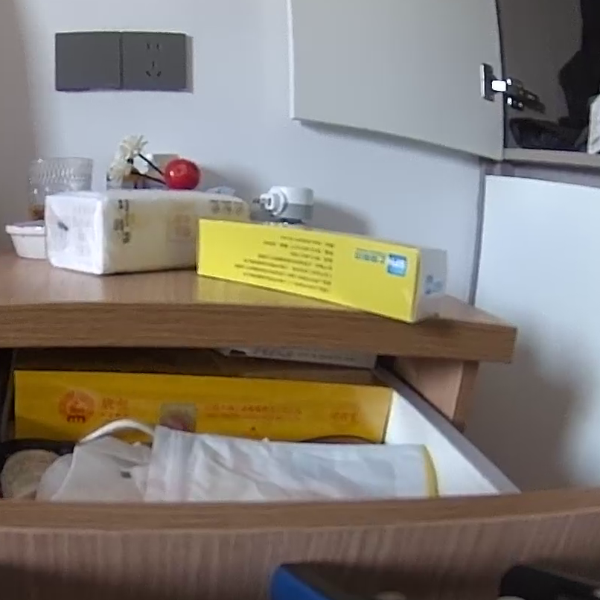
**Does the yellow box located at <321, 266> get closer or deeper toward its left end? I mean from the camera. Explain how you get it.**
Ends: left <198, 242>; right <443, 296>
Axis, right to left (right, down, forward): x=-0.83, y=-0.20, z=0.52
Result: deeper

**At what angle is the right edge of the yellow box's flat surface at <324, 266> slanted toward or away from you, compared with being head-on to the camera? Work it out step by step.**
Normal (right, down, forward): x=-0.54, y=0.10, z=-0.83
Result: 30° toward

